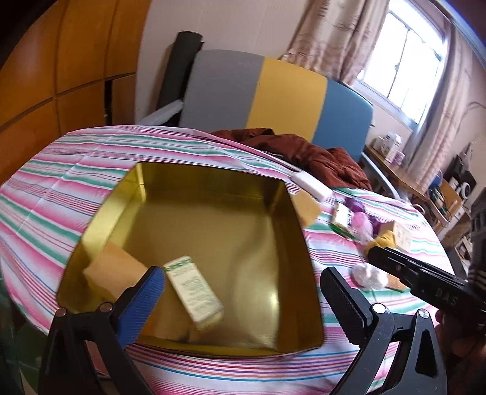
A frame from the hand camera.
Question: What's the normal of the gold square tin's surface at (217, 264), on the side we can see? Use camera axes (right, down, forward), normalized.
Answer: [0.21, -0.76, -0.62]

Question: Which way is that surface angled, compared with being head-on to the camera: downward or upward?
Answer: Upward.

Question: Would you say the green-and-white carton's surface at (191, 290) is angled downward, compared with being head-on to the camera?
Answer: No.

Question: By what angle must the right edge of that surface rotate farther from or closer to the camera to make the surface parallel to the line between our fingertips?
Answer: Turn it closer to the camera by 11°.

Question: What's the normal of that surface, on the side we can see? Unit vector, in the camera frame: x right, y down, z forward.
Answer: [0.21, -0.79, -0.57]

